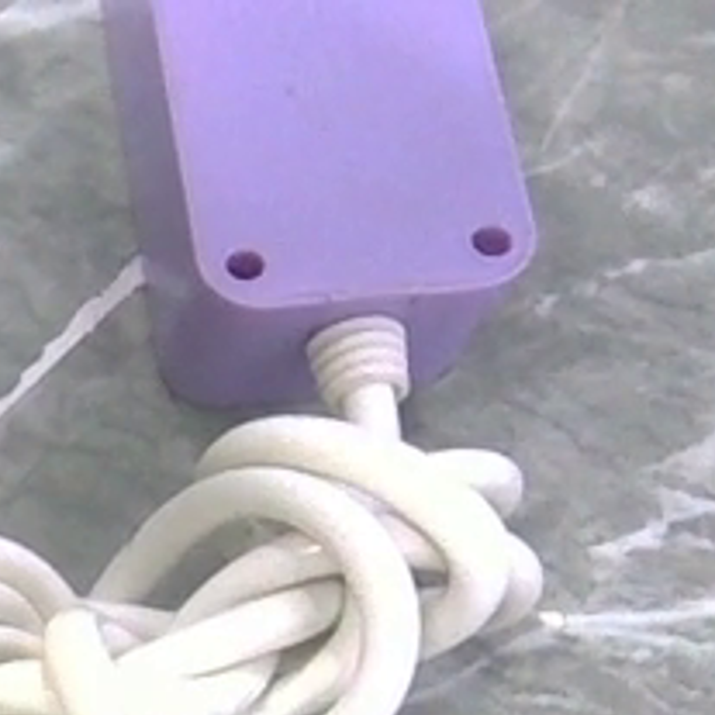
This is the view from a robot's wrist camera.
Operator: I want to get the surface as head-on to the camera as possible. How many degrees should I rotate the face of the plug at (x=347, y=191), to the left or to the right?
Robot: Turn it to the left by 18 degrees.
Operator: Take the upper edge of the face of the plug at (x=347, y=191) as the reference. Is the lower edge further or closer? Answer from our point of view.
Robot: Closer.
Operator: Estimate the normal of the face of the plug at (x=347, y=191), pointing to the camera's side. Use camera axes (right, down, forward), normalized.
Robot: x=0.27, y=-0.51, z=-0.82
